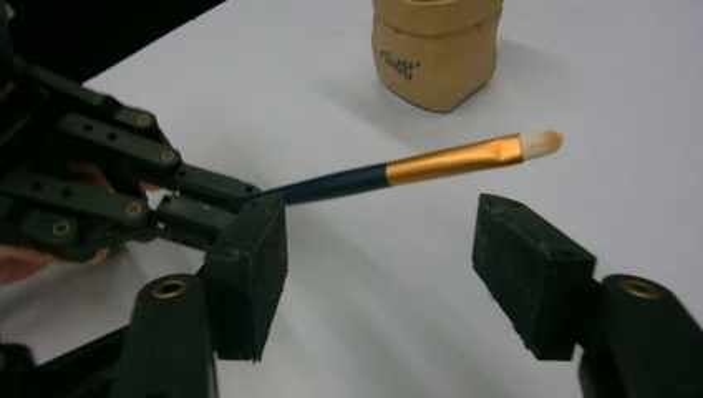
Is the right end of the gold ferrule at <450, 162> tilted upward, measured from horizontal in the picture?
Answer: yes
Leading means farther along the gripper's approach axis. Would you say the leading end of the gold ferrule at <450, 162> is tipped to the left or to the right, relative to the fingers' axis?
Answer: left
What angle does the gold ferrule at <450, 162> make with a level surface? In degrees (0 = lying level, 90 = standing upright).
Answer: 16°
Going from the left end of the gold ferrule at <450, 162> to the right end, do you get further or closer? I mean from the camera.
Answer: closer
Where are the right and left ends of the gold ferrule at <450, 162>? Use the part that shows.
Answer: <520, 148> and <387, 175>
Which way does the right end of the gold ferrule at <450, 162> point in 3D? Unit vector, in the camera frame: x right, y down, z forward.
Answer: (0.87, -0.15, -0.47)
